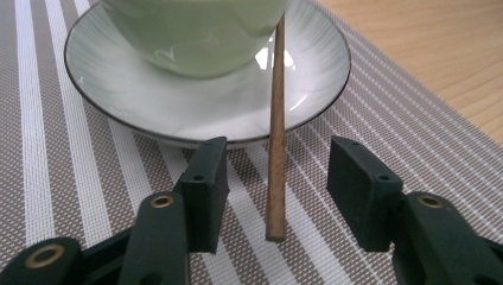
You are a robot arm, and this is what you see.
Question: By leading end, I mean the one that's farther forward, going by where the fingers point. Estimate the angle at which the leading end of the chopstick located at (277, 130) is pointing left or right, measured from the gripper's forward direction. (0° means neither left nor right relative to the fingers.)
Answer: 5 deg right

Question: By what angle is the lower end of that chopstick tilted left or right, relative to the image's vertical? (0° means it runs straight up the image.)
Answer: 1 deg left

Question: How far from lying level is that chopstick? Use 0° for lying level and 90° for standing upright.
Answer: 1 deg

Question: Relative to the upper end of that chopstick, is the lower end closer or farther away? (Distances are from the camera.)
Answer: Closer

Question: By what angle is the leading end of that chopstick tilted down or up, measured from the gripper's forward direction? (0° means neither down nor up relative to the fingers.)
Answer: 35 deg up

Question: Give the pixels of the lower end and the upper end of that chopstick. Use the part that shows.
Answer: (275, 241) and (279, 14)

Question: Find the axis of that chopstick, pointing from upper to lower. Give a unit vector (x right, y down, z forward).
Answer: (-0.08, 0.79, -0.61)

